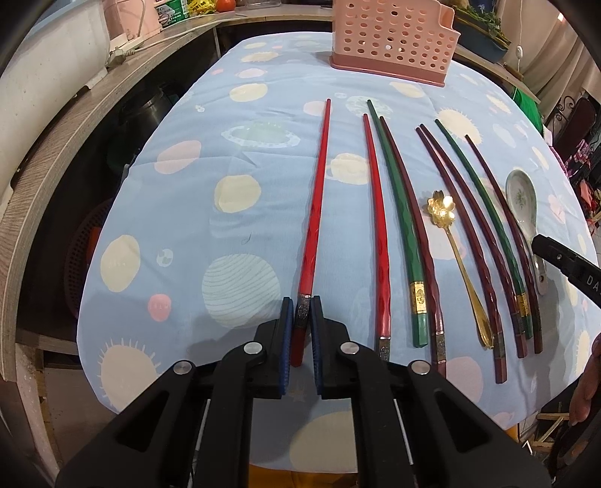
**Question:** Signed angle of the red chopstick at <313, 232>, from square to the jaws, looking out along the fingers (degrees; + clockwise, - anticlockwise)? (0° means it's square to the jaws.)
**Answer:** 10

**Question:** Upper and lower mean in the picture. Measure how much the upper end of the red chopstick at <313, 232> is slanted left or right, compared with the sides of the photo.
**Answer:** Right by 7°

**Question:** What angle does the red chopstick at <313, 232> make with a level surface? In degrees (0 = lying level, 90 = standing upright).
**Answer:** 0°

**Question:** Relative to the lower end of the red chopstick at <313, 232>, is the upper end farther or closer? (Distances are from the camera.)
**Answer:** Farther

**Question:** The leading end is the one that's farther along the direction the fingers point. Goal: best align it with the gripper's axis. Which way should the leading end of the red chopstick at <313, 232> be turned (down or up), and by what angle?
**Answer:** Turn it down by 50°

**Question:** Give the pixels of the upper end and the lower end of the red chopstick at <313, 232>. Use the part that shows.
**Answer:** <328, 98> and <294, 366>

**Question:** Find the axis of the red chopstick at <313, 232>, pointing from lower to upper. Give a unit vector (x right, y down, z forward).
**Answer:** x=0.14, y=-0.90, z=0.41

